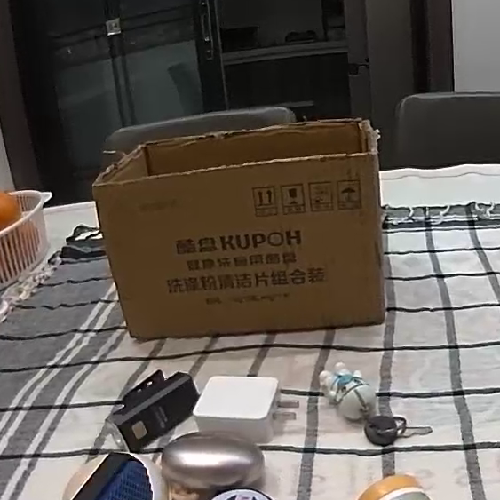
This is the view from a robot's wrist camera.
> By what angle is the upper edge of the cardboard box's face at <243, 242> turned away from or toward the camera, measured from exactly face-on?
toward by 26°
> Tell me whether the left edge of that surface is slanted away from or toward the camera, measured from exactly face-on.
away
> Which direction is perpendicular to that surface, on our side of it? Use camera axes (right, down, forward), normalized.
[-0.17, 0.44, -0.88]
